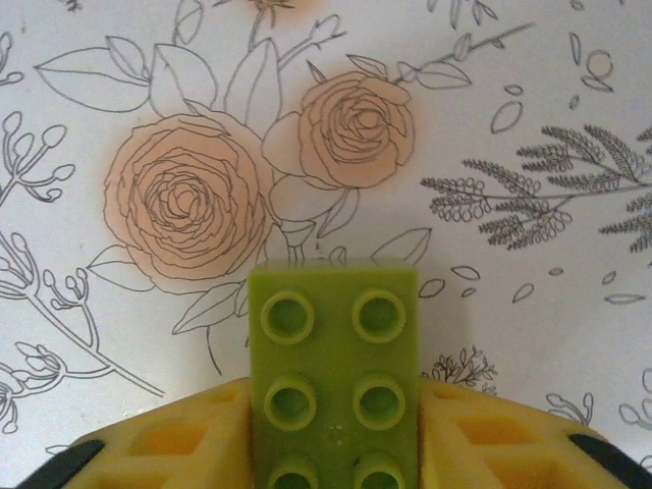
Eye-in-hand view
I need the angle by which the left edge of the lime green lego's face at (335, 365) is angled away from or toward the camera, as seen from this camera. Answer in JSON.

{"direction": "away", "degrees": 1}

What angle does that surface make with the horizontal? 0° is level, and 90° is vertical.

2°.

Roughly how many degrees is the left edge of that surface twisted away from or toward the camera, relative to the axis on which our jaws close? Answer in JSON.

{"direction": "away", "degrees": 2}

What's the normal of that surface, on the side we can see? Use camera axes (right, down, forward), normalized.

(-0.03, 0.06, -1.00)

